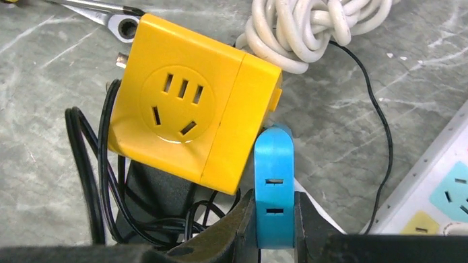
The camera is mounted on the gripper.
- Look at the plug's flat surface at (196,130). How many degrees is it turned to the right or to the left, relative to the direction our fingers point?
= to the right by 3°
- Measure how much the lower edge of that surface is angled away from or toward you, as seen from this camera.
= away from me by 4°
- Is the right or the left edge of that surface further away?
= the left edge
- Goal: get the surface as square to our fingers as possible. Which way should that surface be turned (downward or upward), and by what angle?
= turn it downward by 40°
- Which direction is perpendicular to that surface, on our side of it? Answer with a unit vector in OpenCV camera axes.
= [-0.16, 0.07, -0.98]
